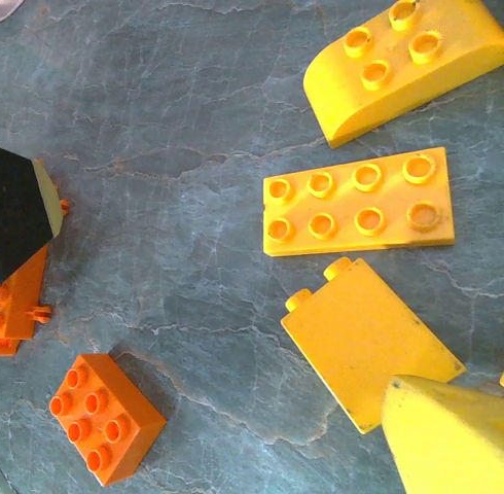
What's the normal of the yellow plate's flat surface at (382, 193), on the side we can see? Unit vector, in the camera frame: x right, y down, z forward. (-0.39, -0.19, -0.90)
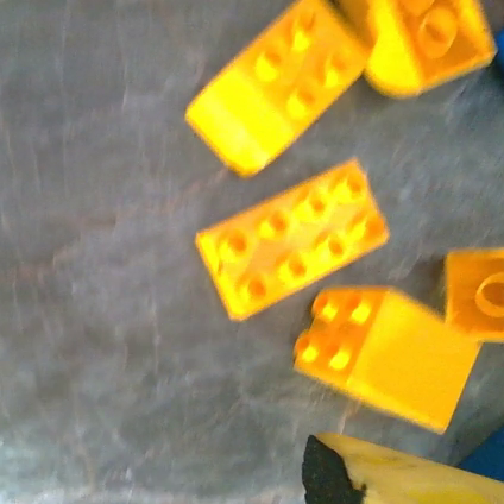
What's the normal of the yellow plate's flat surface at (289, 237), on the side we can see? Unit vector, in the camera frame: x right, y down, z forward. (0.43, -0.08, -0.90)
